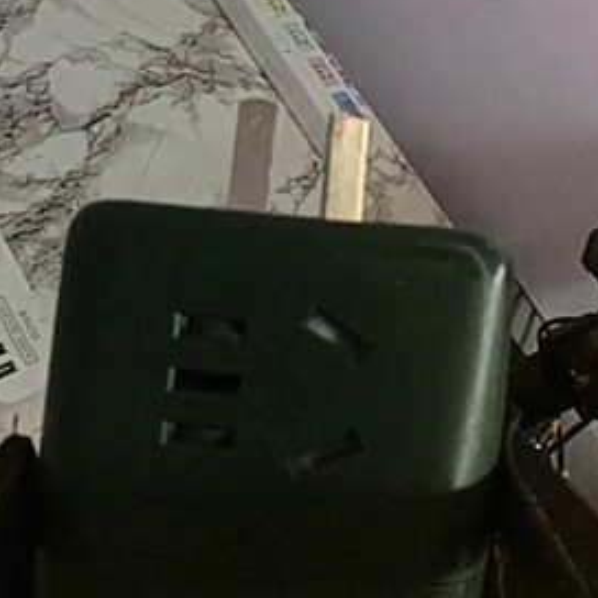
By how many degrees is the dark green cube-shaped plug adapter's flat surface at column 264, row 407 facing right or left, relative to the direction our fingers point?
5 degrees left
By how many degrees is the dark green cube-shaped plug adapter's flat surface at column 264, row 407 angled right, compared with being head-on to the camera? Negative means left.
-4
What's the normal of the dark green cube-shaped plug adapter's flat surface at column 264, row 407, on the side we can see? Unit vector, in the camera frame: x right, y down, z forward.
(-0.02, -0.01, -1.00)
